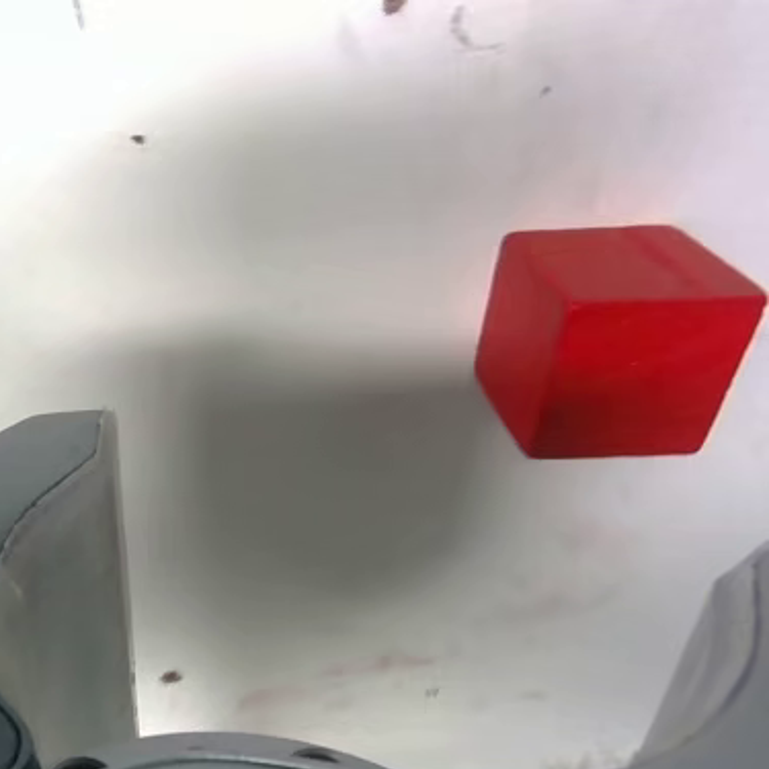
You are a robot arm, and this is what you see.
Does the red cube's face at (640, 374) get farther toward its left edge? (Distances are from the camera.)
No.

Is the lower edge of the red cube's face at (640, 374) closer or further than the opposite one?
Further.

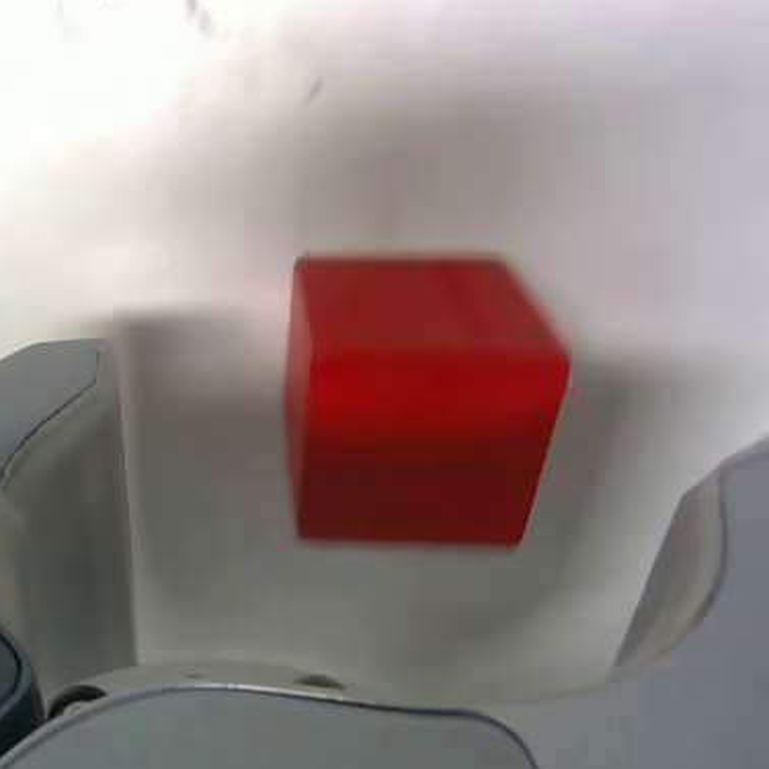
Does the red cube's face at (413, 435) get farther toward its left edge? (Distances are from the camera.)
No.

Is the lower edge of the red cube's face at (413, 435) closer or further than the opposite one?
Further.

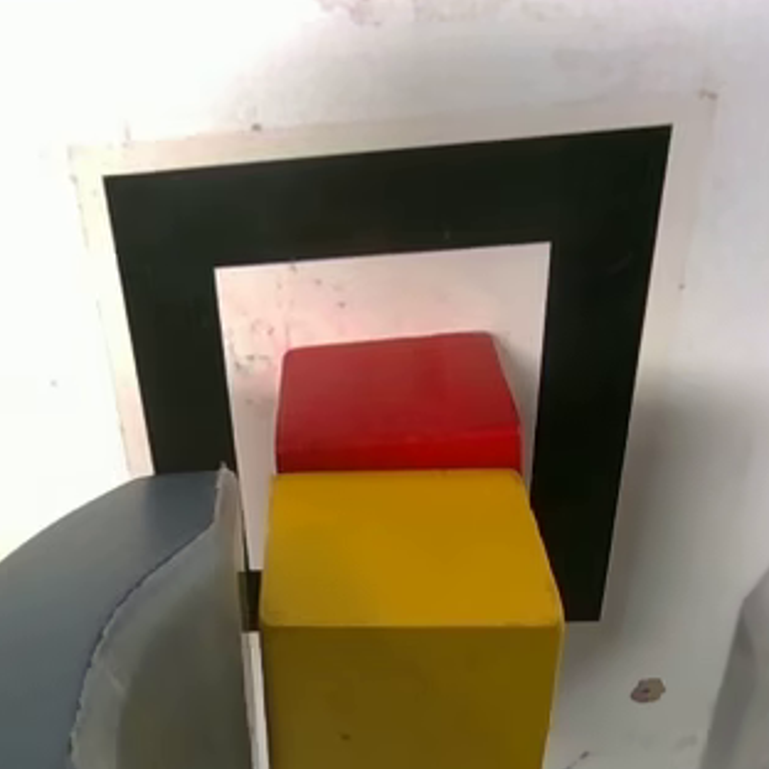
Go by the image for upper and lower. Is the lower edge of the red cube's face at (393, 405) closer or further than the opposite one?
Closer.

